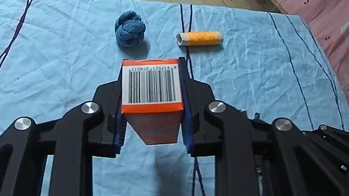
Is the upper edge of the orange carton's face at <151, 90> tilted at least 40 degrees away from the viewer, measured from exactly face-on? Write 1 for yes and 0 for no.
0
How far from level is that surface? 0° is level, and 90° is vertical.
14 degrees.
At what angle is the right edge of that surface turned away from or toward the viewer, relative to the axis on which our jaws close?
Toward the viewer by 3 degrees.
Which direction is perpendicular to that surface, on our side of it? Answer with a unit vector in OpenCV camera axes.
(0.05, -0.35, -0.94)
